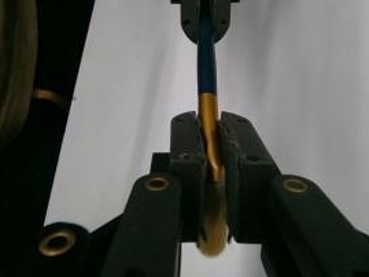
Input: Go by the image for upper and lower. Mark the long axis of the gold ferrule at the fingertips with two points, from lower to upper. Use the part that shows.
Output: (217, 181) and (205, 93)
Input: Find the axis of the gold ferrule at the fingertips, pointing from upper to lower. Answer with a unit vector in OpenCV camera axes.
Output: (0.07, 0.89, -0.45)
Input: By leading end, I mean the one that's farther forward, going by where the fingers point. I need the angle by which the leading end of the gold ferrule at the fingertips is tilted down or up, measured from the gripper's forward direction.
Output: 40 degrees up
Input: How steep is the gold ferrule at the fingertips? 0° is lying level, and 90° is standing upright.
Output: 18 degrees
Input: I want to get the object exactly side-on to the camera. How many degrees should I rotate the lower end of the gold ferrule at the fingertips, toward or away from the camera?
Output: turn it 27 degrees away from the camera
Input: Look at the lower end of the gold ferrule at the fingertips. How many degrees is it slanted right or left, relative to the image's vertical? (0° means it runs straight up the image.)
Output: 8 degrees right
